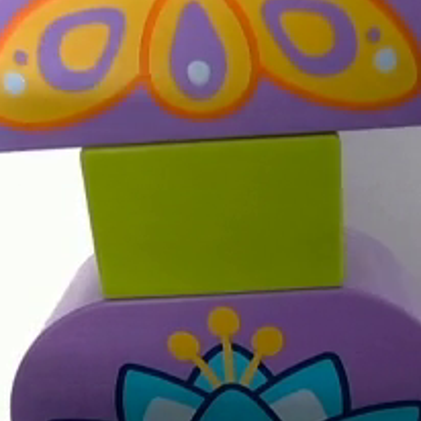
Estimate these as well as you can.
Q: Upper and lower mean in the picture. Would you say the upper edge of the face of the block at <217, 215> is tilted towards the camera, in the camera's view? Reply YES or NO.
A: YES
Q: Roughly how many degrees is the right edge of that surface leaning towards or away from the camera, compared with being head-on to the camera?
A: 3 degrees towards
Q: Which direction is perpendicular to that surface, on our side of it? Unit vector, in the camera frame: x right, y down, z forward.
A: x=-0.05, y=0.24, z=-0.97
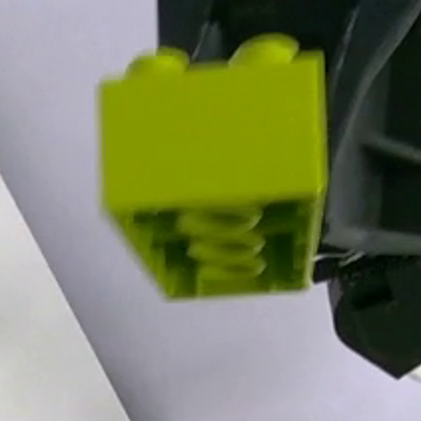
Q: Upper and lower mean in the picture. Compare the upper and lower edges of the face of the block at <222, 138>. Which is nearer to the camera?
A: Lower
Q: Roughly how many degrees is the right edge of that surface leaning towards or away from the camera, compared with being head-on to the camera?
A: 1 degree away
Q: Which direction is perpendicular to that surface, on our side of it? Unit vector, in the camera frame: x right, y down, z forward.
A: x=0.00, y=-0.32, z=-0.95
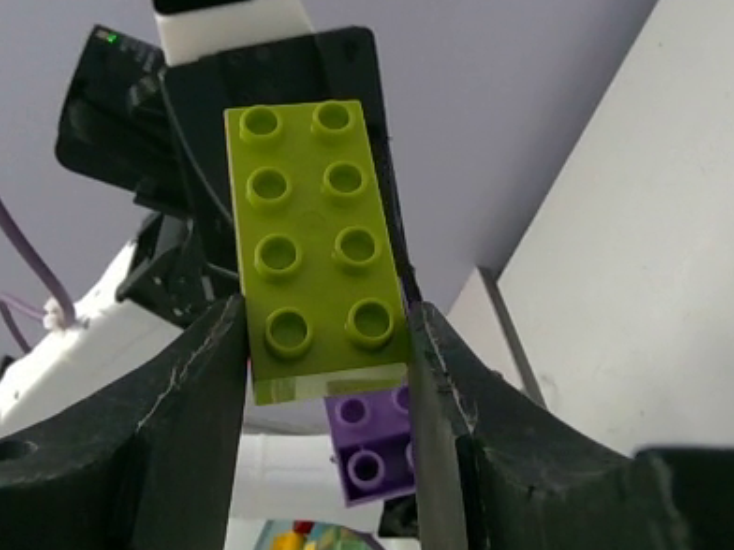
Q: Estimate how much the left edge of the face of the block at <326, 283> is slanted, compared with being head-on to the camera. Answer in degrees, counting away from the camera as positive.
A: -1
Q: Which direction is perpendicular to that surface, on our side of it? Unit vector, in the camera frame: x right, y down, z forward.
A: x=0.06, y=-0.46, z=-0.89
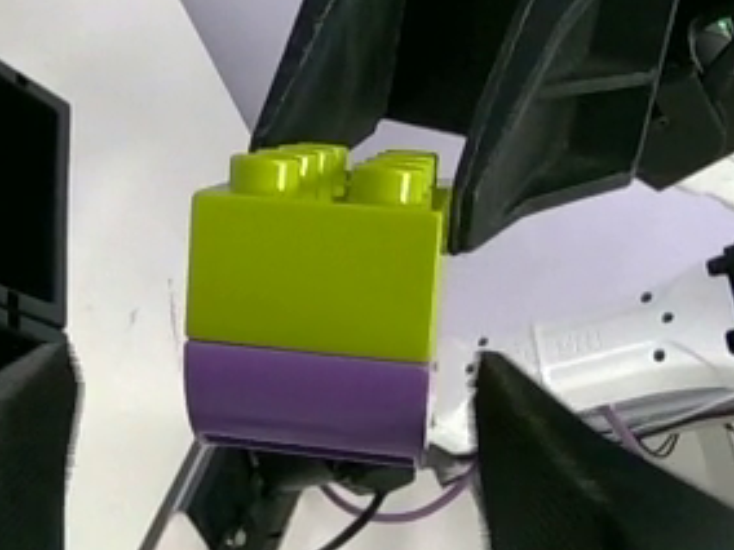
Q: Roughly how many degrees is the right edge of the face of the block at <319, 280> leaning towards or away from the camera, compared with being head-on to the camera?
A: 8 degrees towards
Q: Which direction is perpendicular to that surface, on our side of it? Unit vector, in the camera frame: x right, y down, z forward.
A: x=-0.09, y=0.18, z=-0.98
